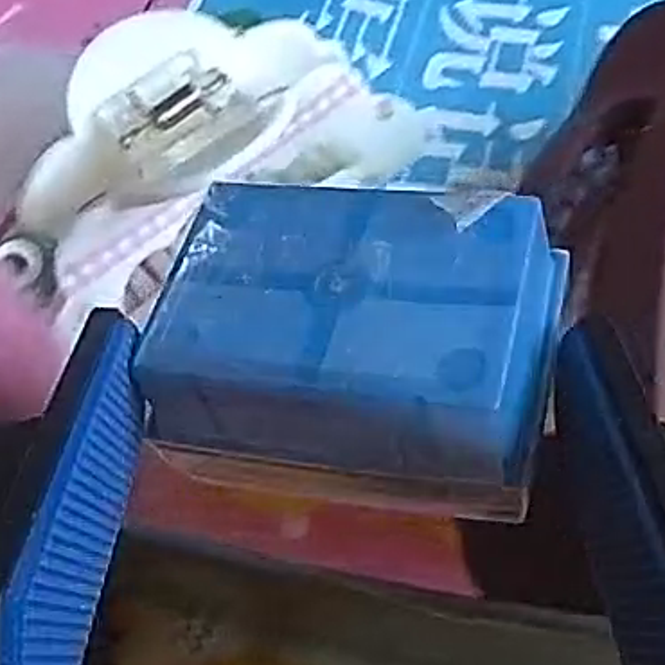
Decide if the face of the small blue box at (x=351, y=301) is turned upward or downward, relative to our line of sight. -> Up
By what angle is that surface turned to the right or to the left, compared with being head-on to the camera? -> 13° left
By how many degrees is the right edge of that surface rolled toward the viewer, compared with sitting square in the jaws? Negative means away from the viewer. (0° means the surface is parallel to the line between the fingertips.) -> 11
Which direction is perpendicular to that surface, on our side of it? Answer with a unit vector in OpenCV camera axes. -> x=-0.19, y=-0.57, z=-0.80
